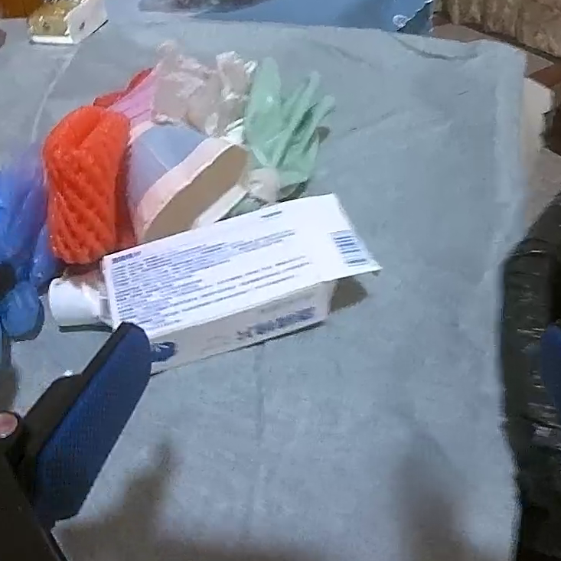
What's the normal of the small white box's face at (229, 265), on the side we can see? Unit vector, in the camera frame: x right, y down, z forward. x=-0.03, y=-0.55, z=-0.84
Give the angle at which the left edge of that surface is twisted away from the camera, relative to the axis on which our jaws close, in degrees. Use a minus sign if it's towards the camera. -5
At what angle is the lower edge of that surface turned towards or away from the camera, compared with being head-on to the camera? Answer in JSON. {"direction": "towards", "degrees": 35}
